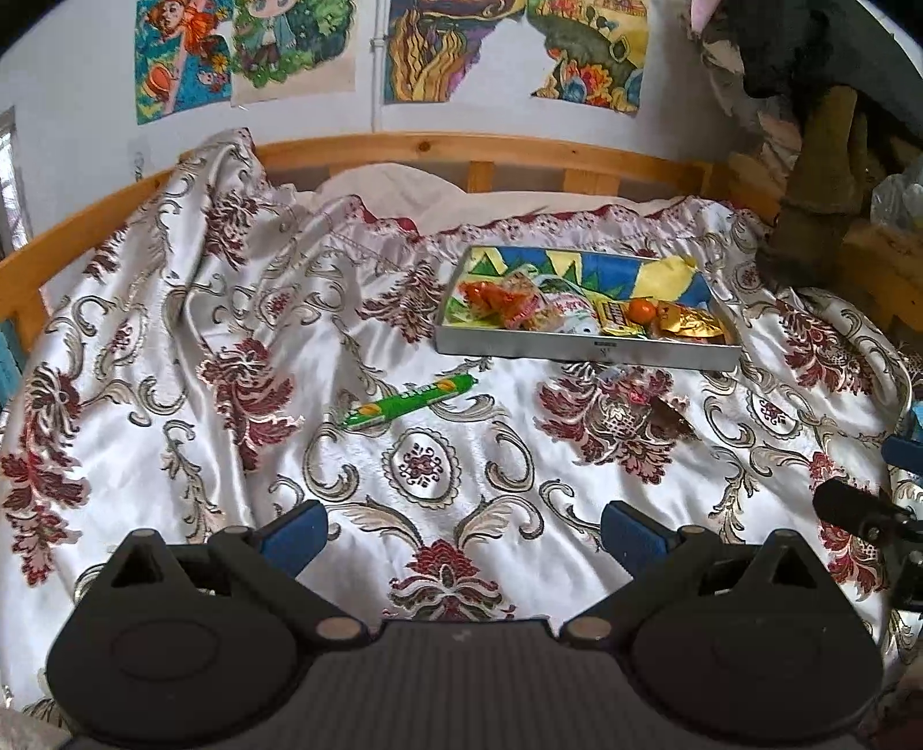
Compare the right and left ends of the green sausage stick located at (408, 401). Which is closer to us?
the left end
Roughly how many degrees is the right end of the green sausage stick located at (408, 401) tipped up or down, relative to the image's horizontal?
19° up
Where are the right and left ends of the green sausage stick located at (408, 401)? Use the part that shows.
(475, 378) and (341, 425)
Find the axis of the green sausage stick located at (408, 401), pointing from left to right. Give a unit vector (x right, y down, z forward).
x=0.80, y=-0.26, z=0.55
